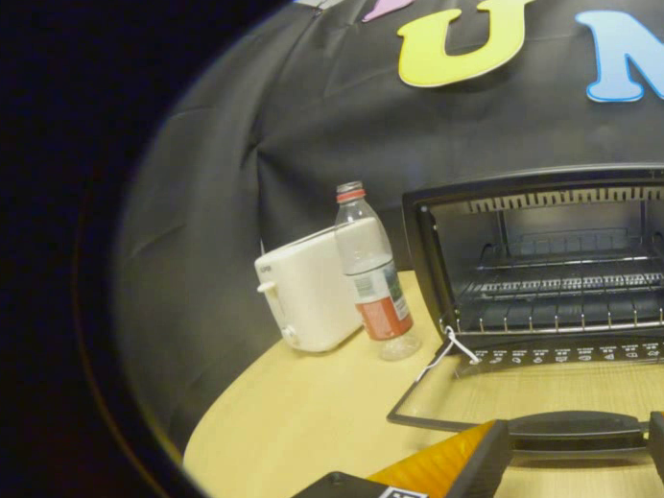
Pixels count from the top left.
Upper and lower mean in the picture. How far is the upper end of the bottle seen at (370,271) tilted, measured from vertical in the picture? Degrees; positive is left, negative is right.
18
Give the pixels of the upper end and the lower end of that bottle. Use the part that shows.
(349,182) and (404,357)
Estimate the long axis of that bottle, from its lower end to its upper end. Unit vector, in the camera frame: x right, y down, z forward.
[-0.29, -0.96, -0.05]
